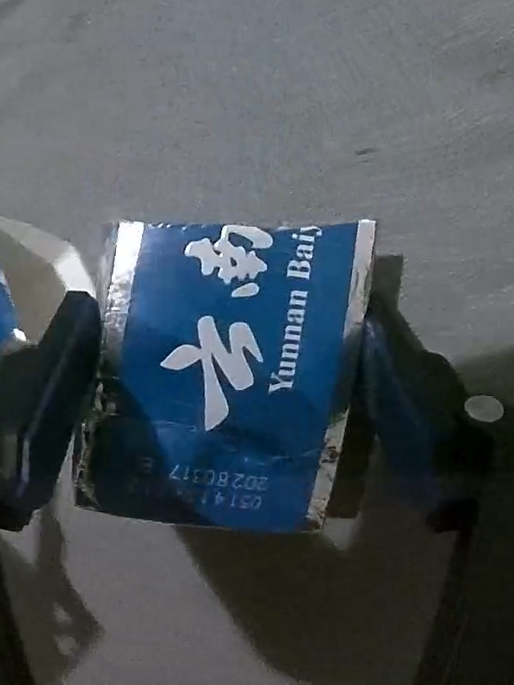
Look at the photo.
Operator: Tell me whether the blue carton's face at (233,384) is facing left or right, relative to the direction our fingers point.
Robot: left
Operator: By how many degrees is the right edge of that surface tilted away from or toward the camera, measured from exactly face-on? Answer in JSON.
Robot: {"direction": "toward", "degrees": 12}
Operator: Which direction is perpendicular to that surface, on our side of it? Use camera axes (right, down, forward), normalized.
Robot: [-0.16, 0.07, -0.99]
